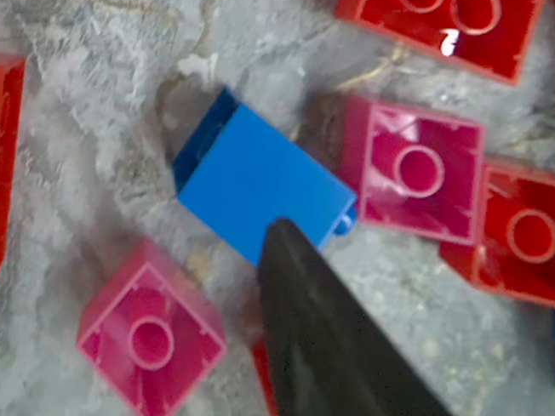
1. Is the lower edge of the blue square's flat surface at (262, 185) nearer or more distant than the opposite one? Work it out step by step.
Normal (right, down, forward): (0.20, 0.33, -0.92)
Result: more distant
